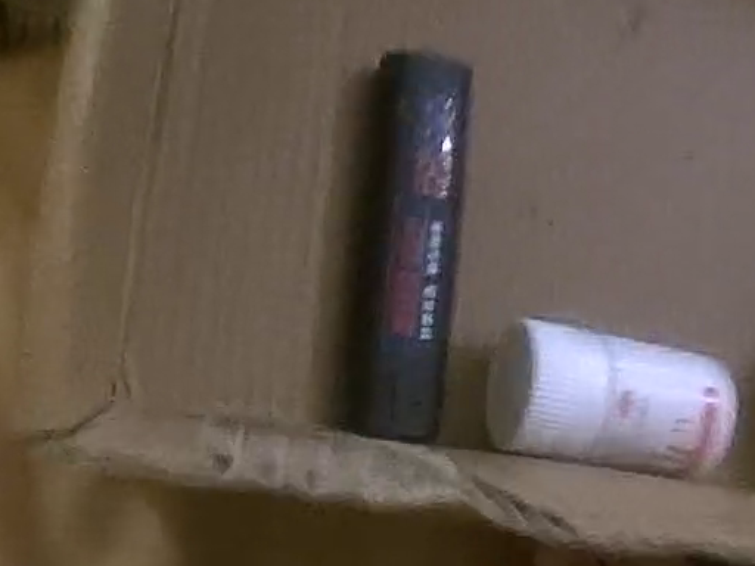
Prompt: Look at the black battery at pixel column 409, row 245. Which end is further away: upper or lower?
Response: Upper.

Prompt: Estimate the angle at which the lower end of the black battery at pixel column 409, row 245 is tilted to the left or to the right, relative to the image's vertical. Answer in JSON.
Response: {"direction": "left", "degrees": 4}

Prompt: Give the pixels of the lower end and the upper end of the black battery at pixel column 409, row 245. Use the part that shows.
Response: column 393, row 440 and column 421, row 51

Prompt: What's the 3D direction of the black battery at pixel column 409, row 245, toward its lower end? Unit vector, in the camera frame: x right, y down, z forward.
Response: x=-0.08, y=0.98, z=-0.20

